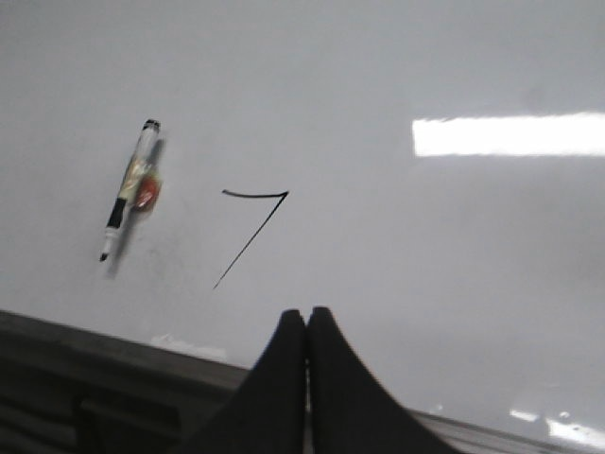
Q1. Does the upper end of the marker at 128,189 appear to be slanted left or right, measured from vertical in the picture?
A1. Right.

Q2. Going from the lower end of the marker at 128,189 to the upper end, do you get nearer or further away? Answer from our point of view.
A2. Further away.

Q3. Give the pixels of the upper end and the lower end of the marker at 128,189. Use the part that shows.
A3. 154,120 and 101,260

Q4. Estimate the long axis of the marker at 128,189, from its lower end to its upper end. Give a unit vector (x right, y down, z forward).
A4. (0.25, -0.94, 0.22)

